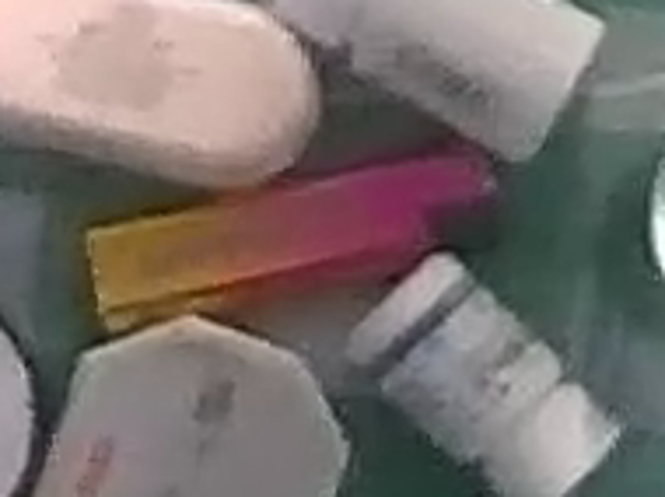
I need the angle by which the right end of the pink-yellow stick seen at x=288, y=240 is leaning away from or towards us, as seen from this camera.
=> 1 degree away
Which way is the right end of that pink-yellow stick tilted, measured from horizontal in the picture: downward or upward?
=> up
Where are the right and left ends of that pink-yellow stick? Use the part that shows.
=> x=498, y=185 and x=76, y=289
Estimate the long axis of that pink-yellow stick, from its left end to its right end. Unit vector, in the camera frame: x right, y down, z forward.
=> (0.97, -0.25, 0.04)
